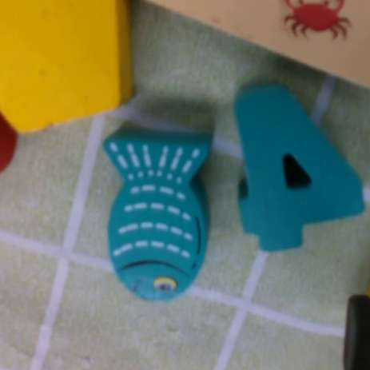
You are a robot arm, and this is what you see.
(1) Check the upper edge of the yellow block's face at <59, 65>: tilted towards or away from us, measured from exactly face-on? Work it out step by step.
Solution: Normal (right, down, forward): x=-0.05, y=0.36, z=-0.93
Result: Towards.
